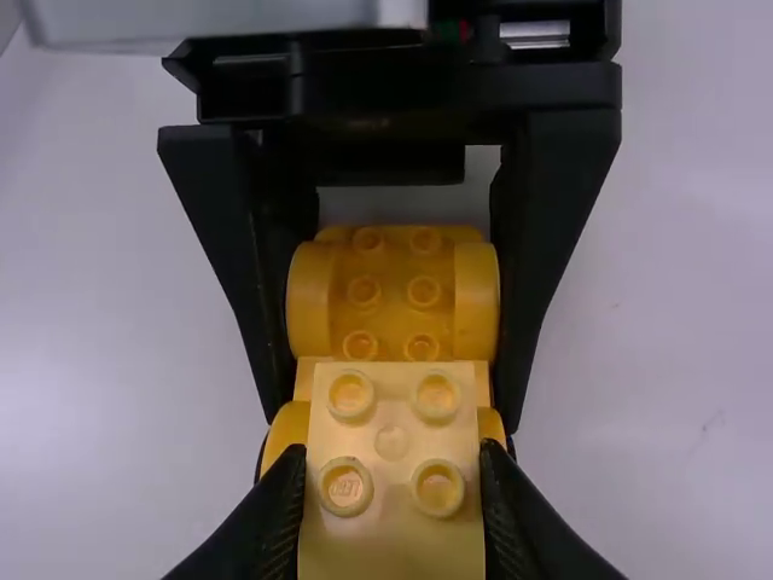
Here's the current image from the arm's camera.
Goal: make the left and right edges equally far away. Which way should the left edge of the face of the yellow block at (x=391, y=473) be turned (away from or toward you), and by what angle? turn it 3° toward me
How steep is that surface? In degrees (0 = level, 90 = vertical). 3°
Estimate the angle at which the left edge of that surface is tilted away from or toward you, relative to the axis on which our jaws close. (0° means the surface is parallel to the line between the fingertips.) 3° away
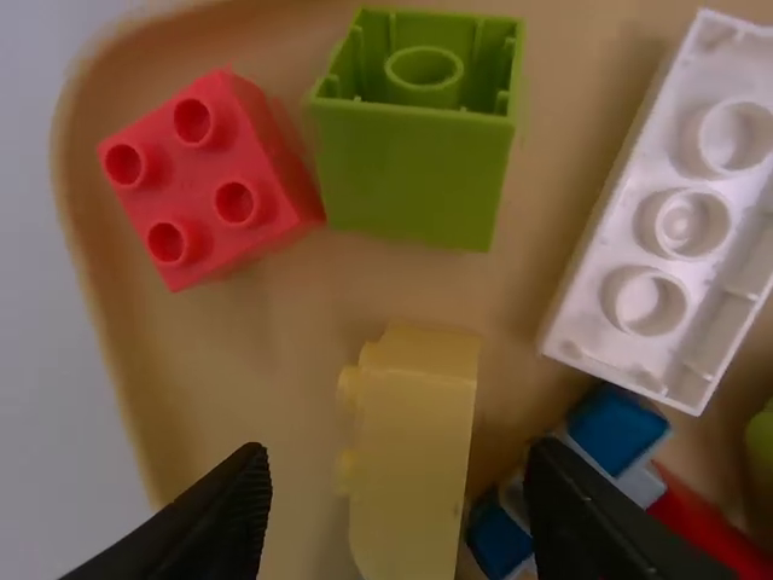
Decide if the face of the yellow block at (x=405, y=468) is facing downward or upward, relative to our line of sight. down
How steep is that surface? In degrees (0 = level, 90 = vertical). 2°
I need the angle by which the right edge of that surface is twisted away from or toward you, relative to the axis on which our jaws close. 12° toward
